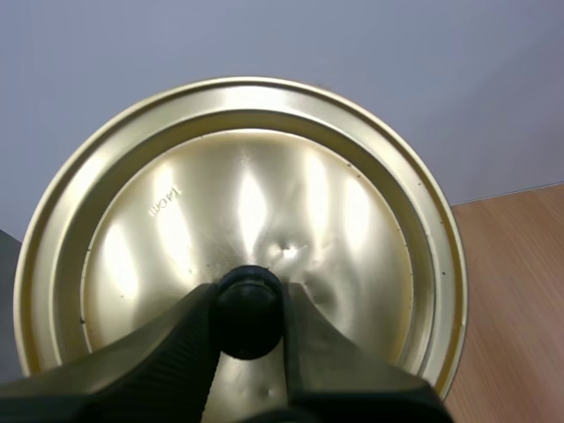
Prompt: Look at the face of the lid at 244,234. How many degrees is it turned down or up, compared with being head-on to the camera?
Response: 0 degrees

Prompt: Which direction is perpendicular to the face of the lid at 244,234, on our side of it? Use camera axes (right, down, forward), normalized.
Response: x=0.02, y=-0.07, z=-1.00

